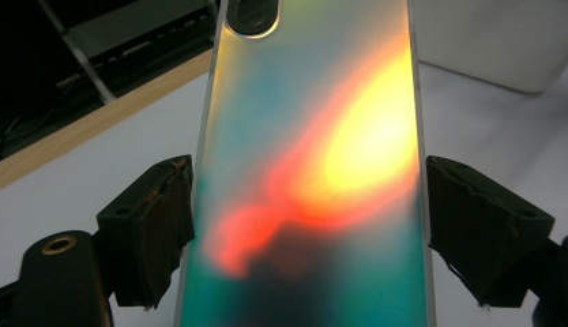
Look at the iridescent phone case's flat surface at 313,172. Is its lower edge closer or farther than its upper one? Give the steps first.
Normal (right, down, forward): [-0.13, -0.21, -0.97]
Result: Closer

